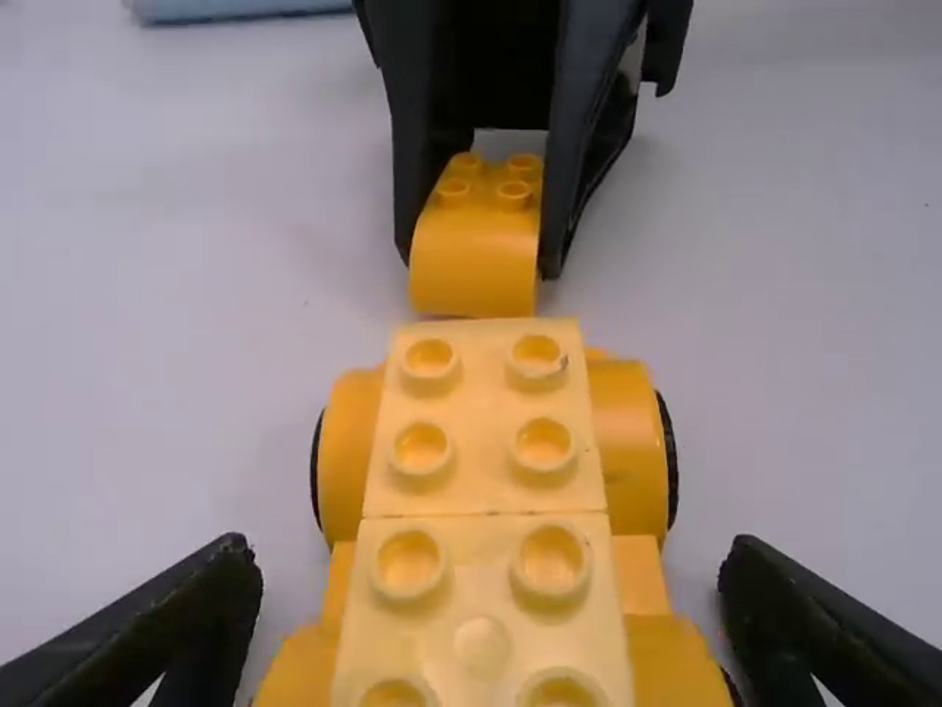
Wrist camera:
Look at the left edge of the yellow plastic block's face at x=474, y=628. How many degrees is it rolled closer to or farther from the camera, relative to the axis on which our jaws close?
2 deg farther.

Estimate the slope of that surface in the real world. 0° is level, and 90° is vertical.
3 deg.

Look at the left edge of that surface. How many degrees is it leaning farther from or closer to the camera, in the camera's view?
3 deg farther.

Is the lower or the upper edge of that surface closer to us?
Lower.

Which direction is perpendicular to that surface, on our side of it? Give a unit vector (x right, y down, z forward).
[-0.05, -0.73, -0.68]

